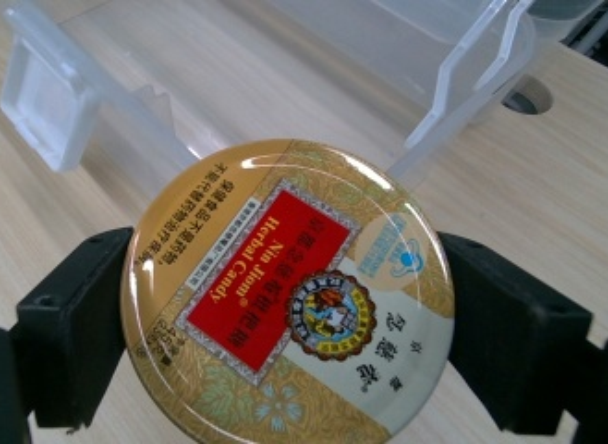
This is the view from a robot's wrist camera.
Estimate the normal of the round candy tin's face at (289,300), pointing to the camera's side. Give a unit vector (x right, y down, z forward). x=0.12, y=-0.35, z=-0.93
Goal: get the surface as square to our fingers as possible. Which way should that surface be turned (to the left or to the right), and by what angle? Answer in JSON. {"turn": "right", "degrees": 3}
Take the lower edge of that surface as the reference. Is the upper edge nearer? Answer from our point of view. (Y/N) N
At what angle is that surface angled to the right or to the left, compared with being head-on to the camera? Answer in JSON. {"direction": "right", "degrees": 5}
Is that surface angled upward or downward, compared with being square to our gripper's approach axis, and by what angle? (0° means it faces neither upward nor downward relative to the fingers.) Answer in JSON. {"direction": "up", "degrees": 38}
